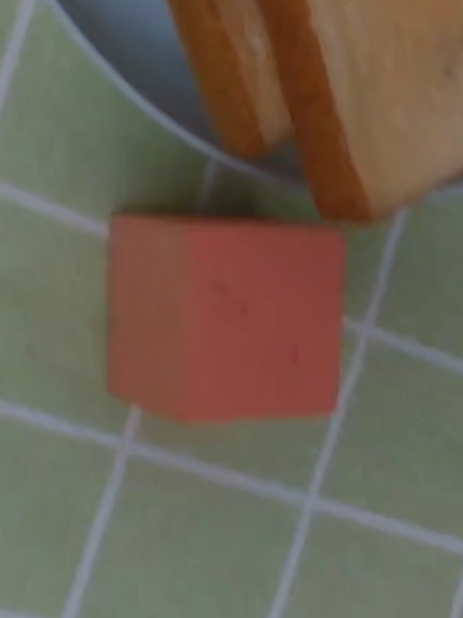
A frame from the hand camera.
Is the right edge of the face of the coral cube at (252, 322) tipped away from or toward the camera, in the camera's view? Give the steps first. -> Normal (right, down, forward): x=0.49, y=0.08, z=-0.87
Result: Away from the camera
